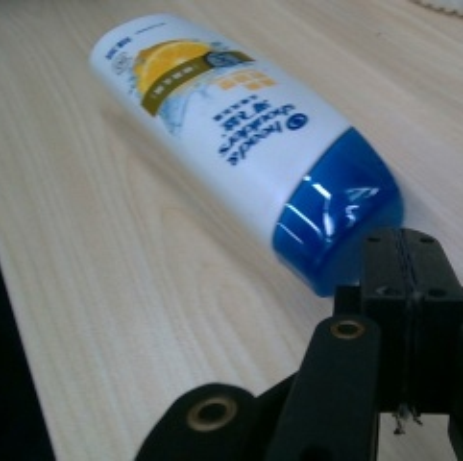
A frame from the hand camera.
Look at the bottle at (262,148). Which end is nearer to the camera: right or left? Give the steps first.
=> Ends: right (378,253); left (119,18)
Axis, left to right (right, down, forward): (0.53, 0.61, -0.59)
Result: right
